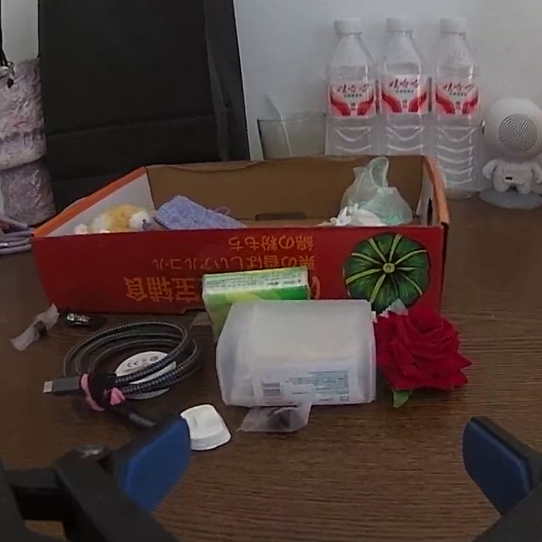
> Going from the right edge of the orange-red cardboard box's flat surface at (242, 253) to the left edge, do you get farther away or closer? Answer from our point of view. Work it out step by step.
Normal (right, down, forward): x=-0.20, y=0.47, z=-0.86
Result: farther away
